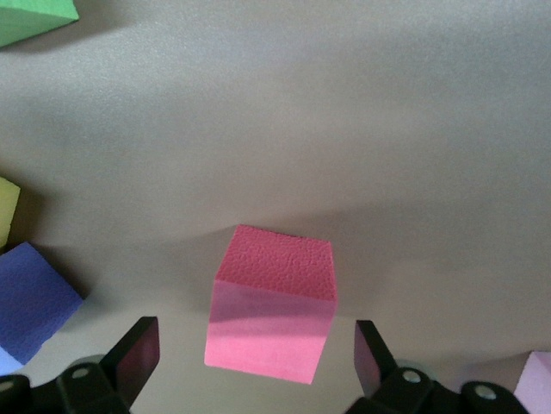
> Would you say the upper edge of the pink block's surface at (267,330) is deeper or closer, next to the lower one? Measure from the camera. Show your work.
Normal (right, down, forward): x=-0.09, y=0.39, z=-0.92
Result: Closer
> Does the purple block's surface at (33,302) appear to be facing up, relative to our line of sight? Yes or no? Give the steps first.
Normal (right, down, forward): x=0.85, y=-0.44, z=-0.28
Result: Yes
